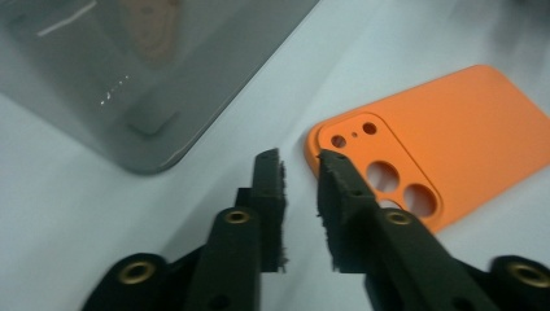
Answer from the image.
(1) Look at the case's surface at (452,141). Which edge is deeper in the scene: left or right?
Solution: right
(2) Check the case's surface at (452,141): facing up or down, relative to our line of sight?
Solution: up
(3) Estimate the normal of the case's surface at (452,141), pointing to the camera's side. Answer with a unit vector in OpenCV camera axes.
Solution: (0.13, -0.45, -0.89)
